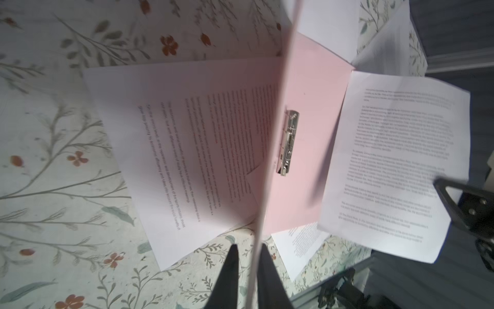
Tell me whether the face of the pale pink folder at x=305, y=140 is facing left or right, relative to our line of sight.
right

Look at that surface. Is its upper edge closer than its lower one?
yes

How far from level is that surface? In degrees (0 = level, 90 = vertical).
0°

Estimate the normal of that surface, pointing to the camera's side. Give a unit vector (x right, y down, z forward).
(0.55, 0.22, -0.80)

